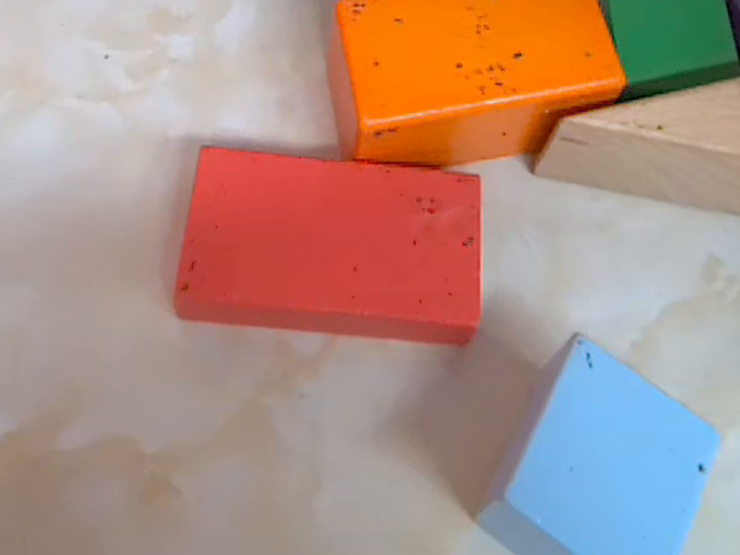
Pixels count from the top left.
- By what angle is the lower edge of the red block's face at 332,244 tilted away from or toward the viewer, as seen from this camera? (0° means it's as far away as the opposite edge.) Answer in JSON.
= {"direction": "toward", "degrees": 14}
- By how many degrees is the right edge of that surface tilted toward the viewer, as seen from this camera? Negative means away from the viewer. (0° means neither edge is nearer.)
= -3
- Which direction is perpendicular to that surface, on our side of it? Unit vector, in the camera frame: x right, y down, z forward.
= (0.08, -0.21, -0.97)
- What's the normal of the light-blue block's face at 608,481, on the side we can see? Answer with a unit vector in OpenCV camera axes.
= (0.06, -0.26, -0.96)
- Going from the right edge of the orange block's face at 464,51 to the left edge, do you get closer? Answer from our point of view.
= yep
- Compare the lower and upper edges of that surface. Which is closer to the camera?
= lower
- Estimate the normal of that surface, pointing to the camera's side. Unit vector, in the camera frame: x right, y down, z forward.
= (0.08, -0.26, -0.96)
